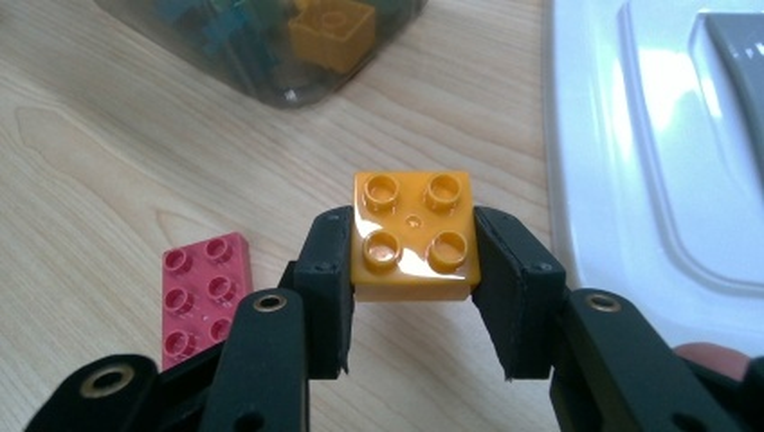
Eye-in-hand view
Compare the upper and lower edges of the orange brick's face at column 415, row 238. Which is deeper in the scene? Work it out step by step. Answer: Normal (right, down, forward): x=-0.01, y=-0.47, z=-0.88
Result: The upper edge.
